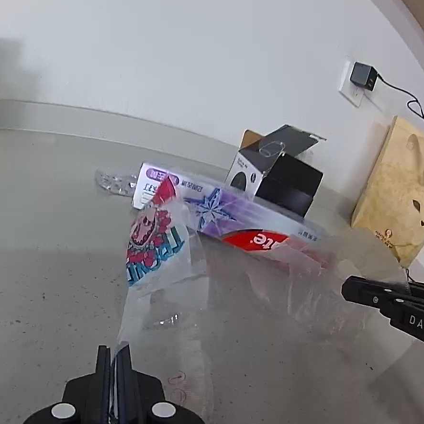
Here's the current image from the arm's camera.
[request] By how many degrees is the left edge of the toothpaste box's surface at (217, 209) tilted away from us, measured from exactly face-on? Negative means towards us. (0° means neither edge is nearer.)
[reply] 6
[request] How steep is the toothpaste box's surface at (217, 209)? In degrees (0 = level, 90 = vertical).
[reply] 89°
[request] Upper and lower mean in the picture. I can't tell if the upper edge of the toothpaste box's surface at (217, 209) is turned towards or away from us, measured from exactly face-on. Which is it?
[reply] towards
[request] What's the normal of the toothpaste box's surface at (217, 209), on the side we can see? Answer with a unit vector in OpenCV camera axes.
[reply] x=-0.12, y=0.32, z=-0.94
